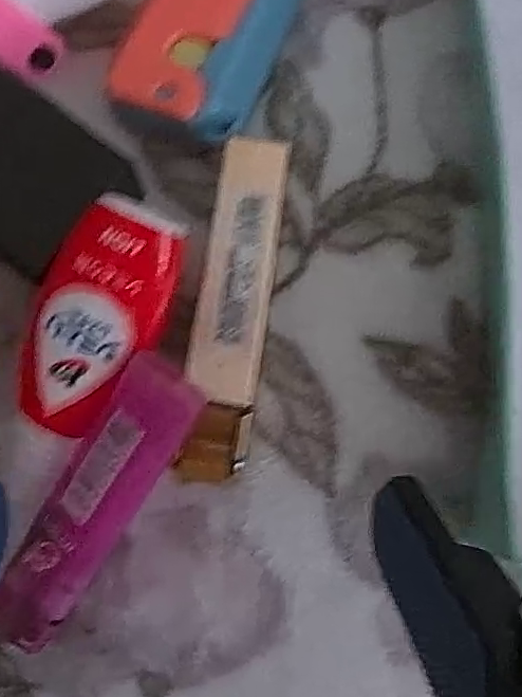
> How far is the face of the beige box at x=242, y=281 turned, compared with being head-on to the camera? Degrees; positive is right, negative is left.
0
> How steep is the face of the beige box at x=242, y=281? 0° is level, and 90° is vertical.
4°
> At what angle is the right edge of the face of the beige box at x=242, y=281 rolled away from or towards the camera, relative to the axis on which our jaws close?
5° towards the camera
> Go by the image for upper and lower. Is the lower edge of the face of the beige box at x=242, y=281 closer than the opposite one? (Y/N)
Y
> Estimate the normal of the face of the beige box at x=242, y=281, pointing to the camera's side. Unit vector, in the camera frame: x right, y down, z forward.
[0.04, -0.17, -0.98]
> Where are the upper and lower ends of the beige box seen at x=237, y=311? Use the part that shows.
x=253, y=138 and x=217, y=483
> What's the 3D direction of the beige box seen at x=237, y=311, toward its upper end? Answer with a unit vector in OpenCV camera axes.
[0.10, -0.98, 0.16]
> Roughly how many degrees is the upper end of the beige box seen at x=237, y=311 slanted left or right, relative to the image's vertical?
6° right
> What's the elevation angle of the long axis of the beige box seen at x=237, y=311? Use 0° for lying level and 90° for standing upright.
1°
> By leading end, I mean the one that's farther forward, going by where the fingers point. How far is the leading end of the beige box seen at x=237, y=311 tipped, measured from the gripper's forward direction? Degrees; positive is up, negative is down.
63
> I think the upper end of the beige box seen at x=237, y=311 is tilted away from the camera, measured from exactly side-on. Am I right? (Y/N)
Y
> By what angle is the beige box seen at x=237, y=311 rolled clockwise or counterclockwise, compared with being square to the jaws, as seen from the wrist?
8° clockwise
